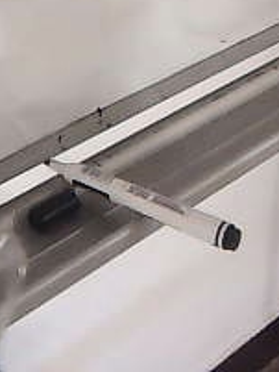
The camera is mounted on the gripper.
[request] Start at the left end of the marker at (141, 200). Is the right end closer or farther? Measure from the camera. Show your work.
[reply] Ends: right (239, 243); left (49, 159)
Axis, left to right (right, down, forward): x=0.84, y=0.33, z=-0.43
Result: closer
